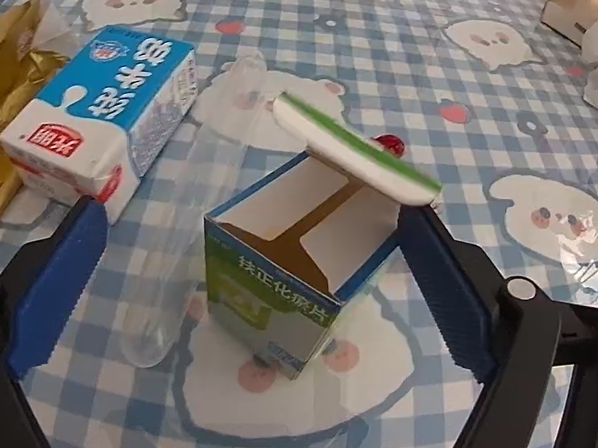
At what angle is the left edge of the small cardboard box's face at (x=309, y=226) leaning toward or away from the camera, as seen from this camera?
11 deg toward the camera
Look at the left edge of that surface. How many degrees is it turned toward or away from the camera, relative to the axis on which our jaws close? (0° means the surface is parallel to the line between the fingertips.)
4 deg toward the camera
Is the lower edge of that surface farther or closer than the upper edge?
closer
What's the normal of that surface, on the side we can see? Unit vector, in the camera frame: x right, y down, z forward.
[0.13, -0.64, -0.76]
